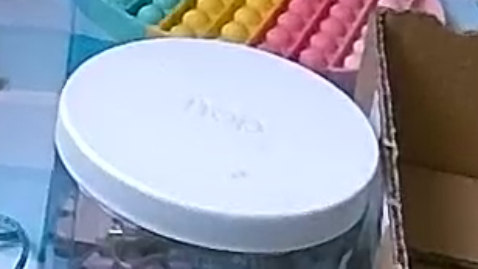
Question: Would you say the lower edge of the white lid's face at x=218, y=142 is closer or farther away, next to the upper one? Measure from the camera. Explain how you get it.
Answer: Normal (right, down, forward): x=0.16, y=-0.82, z=-0.55
Result: closer

